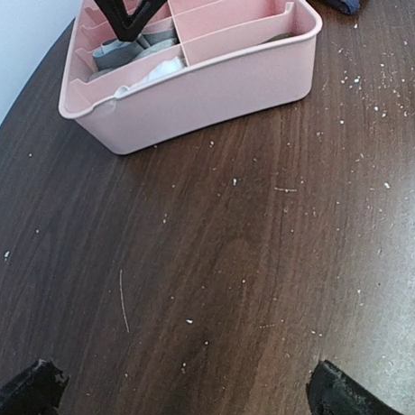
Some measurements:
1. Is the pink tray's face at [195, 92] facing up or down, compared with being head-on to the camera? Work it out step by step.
Normal (right, down, forward): [0.21, 0.91, -0.36]
Result: Down.
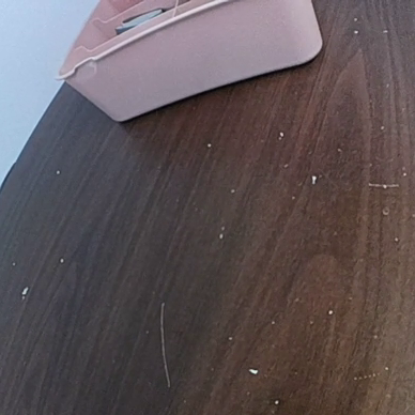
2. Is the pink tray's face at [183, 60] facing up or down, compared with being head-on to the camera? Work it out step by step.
Normal (right, down, forward): [-0.08, 0.86, -0.51]
Result: Down.
